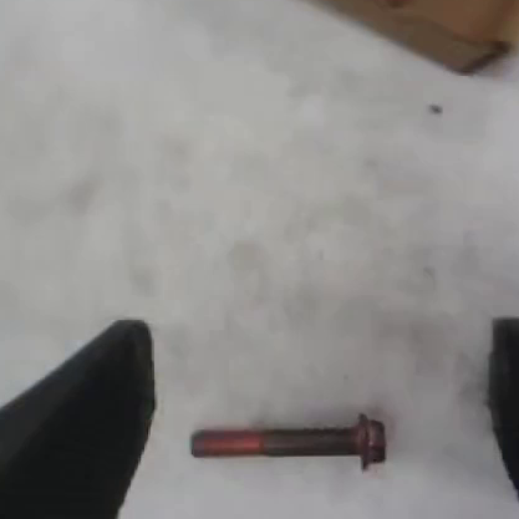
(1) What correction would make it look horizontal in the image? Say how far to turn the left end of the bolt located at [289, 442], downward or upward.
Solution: Turn it 1° upward.
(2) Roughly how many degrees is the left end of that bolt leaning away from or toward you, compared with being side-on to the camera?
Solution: 1° away from me.
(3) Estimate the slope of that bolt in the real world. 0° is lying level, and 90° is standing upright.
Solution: 2°.
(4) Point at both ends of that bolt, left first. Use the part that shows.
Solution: [191, 444] and [386, 441]
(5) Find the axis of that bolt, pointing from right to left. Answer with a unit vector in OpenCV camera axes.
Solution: [-1.00, 0.00, 0.06]
